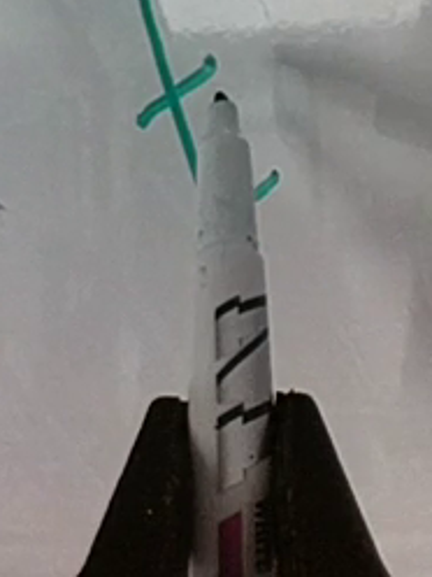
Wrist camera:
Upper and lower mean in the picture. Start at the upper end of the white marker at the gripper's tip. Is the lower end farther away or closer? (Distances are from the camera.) Closer.
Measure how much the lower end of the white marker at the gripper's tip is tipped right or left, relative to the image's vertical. 1° right.
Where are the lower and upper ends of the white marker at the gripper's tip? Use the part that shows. 235,576 and 226,94
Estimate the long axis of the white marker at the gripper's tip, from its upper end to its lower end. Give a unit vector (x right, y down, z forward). [0.00, 0.79, -0.62]
